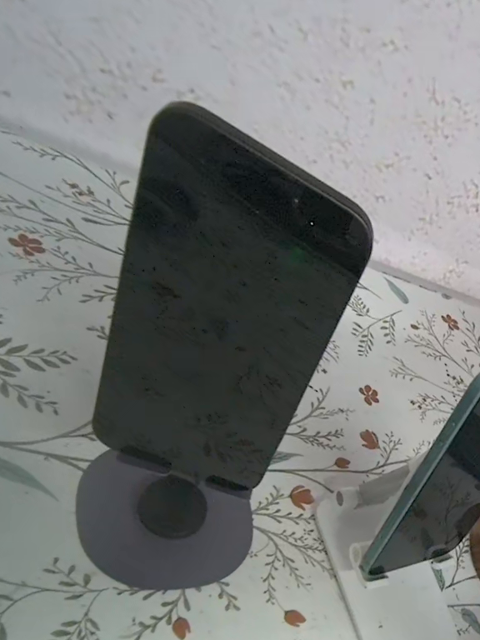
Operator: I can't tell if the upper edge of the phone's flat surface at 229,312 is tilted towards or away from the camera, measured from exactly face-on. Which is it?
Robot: Towards the camera.
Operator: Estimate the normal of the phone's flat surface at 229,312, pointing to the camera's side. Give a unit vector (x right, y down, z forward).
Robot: [-0.23, 0.53, -0.81]
